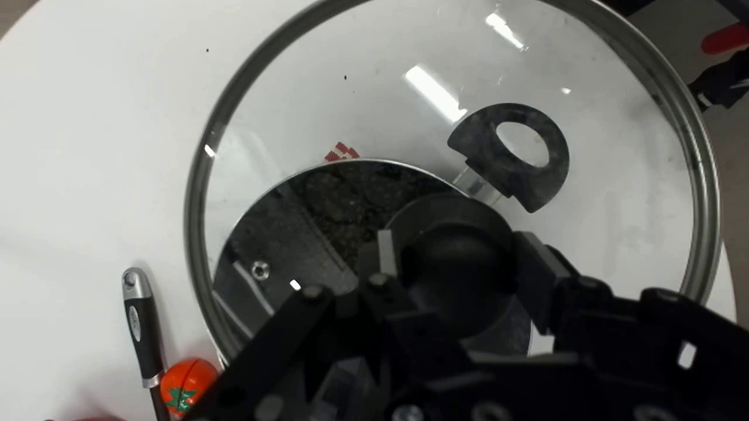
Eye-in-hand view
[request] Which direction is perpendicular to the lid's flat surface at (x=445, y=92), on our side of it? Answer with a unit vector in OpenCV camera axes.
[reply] [-0.12, 0.14, -0.98]
